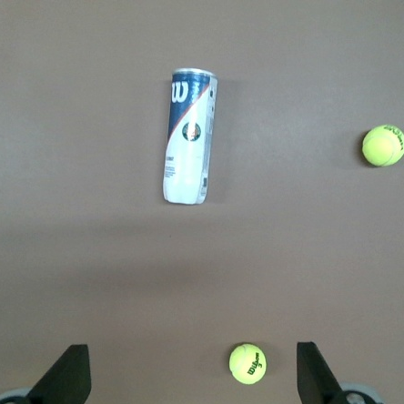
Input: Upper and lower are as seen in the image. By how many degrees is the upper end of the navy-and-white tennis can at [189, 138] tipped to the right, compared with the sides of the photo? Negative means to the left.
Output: 5
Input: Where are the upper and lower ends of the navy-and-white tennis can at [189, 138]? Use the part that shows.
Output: [195, 68] and [183, 203]
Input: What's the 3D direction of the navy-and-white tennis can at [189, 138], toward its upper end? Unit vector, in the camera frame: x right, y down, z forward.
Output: x=0.10, y=-0.99, z=-0.12
